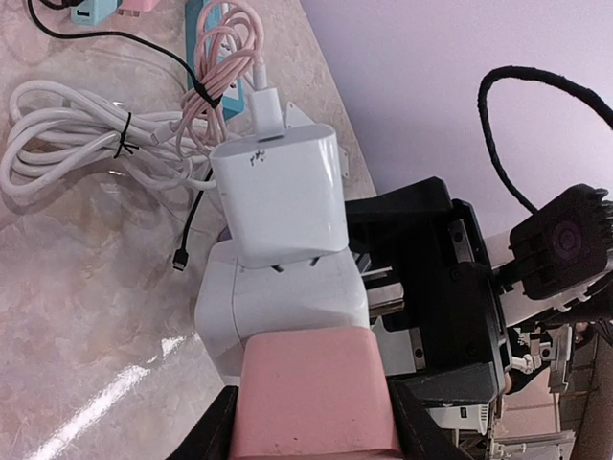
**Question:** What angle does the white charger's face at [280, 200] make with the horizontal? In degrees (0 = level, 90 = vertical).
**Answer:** 64 degrees

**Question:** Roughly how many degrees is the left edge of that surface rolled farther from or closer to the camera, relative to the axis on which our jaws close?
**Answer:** 3 degrees closer to the camera

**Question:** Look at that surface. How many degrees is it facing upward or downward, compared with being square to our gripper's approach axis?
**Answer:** 1 degree upward

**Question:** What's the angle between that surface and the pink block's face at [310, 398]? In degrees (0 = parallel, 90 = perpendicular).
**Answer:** 88 degrees

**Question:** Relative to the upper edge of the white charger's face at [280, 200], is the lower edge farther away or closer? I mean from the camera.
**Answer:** farther away

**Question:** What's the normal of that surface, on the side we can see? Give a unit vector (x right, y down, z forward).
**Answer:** [0.05, 0.42, -0.91]

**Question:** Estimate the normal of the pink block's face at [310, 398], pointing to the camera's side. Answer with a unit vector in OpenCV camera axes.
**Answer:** [-0.11, -0.88, -0.46]

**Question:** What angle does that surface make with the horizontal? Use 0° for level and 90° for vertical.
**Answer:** 72 degrees

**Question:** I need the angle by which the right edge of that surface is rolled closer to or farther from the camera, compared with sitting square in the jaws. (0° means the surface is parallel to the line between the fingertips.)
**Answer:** 5 degrees closer to the camera

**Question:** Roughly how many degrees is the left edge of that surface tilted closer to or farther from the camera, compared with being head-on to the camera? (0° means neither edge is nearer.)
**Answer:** 7 degrees farther from the camera

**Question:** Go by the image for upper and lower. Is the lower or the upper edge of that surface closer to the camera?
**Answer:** the lower edge

